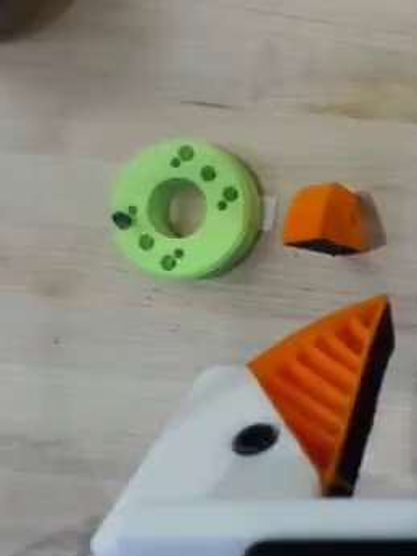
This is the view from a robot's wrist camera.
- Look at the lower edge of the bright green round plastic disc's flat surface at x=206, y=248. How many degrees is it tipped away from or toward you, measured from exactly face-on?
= 5° toward.
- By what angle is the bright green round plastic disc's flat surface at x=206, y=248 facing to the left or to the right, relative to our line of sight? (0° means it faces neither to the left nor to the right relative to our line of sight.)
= 29° left.
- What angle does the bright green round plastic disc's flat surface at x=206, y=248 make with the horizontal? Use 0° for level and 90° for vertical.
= 1°.
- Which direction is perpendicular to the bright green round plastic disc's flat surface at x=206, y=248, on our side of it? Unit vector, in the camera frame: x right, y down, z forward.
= (-0.48, -0.04, -0.87)
